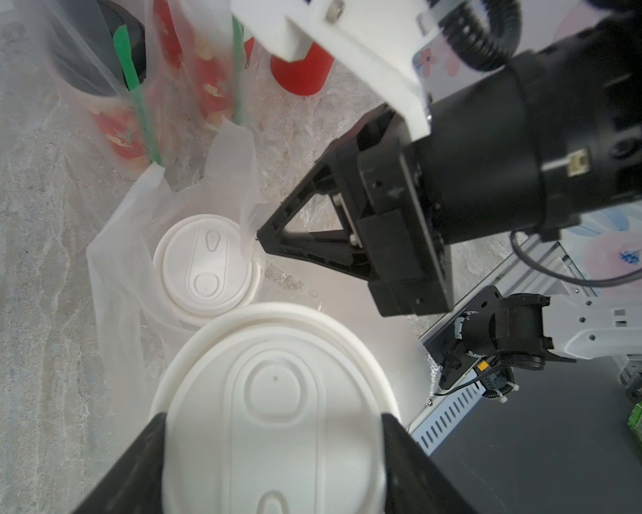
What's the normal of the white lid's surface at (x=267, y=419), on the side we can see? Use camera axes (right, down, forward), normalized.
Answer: [0.17, -0.28, -0.94]
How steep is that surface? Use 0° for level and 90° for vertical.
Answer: 11 degrees
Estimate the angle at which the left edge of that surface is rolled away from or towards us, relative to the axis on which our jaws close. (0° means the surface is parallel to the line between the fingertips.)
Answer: towards by 3 degrees
